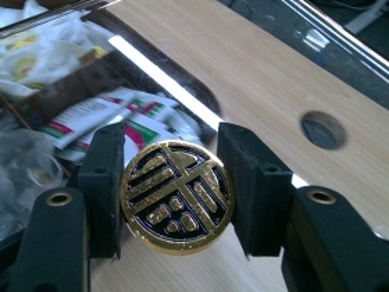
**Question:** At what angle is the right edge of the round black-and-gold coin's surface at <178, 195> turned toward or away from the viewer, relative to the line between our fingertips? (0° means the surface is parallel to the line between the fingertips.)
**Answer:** 1 deg toward the viewer.

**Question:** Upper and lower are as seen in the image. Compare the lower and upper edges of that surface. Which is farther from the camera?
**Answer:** The upper edge.

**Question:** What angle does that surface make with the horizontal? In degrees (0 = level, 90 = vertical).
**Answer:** 6 deg.

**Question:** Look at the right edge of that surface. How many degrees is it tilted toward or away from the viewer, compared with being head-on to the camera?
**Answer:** 5 deg away from the viewer.

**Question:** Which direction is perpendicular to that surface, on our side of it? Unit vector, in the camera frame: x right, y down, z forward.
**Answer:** x=0.13, y=-0.47, z=-0.87

